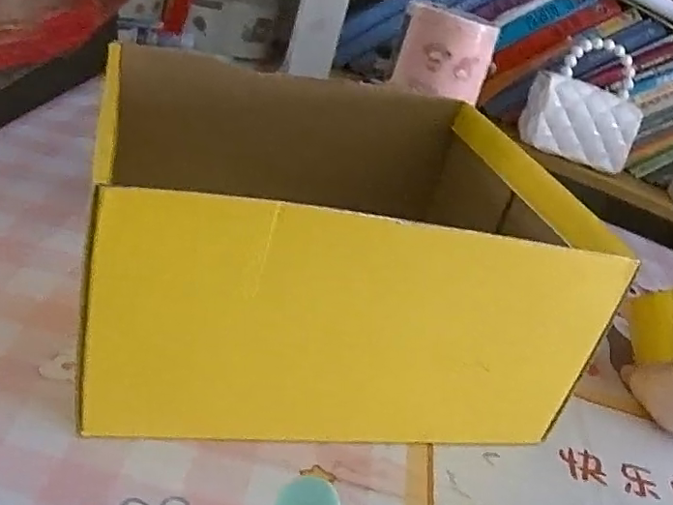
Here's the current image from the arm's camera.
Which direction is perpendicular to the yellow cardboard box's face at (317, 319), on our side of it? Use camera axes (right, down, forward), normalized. x=0.25, y=0.52, z=-0.82
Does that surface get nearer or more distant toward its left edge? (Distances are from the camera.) nearer
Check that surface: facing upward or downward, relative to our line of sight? down
